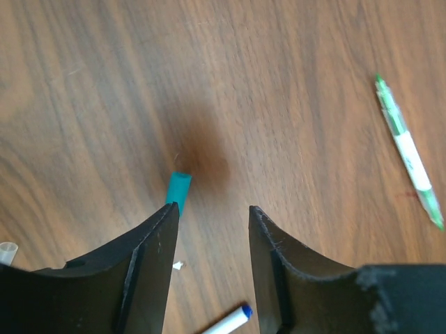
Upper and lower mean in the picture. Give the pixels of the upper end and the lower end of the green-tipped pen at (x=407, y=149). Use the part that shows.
(x=375, y=75) and (x=441, y=230)

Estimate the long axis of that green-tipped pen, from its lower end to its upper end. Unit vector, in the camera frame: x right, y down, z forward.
[-0.52, -0.82, -0.22]

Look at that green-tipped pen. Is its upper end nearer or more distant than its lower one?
nearer

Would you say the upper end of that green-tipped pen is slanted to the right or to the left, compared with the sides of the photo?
left

